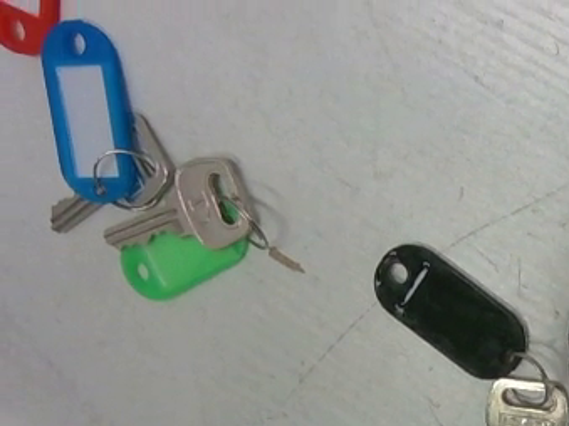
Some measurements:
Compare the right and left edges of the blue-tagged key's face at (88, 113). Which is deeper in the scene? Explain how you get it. Normal (right, down, forward): x=-0.48, y=0.03, z=-0.88
Result: left
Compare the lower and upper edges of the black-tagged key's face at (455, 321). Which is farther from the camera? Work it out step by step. Normal (right, down, forward): x=-0.52, y=0.12, z=-0.84
Result: lower
